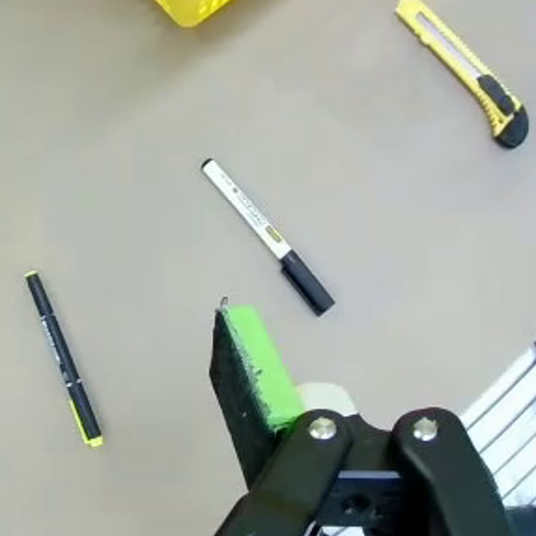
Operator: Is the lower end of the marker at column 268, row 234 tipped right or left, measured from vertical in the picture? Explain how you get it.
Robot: Ends: lower column 328, row 309; upper column 206, row 161
Result: Right.
